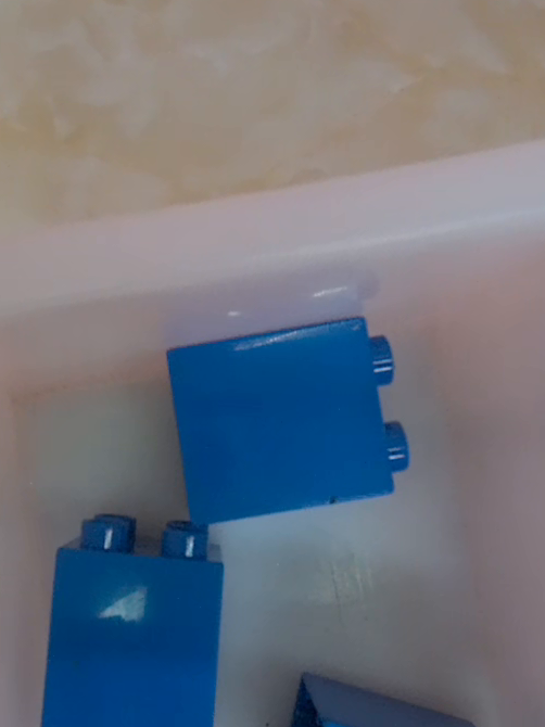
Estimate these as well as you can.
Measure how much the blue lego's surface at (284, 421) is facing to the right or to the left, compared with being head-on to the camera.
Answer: To the right by 4°.
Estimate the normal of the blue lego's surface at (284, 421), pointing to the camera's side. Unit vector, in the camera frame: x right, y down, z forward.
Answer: [0.05, -0.10, -0.99]
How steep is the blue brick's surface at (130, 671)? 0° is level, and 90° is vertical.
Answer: 0°.
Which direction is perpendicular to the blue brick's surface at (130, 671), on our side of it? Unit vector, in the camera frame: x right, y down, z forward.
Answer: [0.08, -0.14, -0.99]
